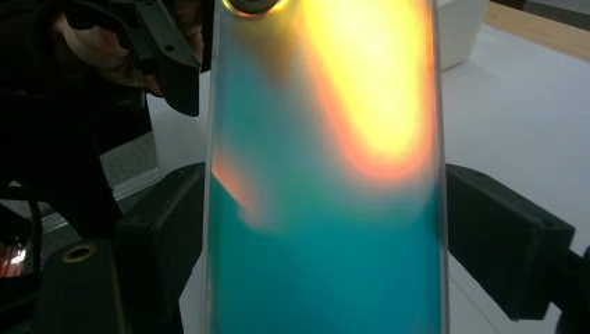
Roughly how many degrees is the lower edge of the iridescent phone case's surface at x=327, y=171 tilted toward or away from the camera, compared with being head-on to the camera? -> 7 degrees toward the camera.
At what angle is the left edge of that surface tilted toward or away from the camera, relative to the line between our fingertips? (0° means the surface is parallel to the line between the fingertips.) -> 2 degrees away from the camera.
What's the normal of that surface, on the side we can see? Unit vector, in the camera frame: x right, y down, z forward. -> (-0.02, -0.14, -0.99)
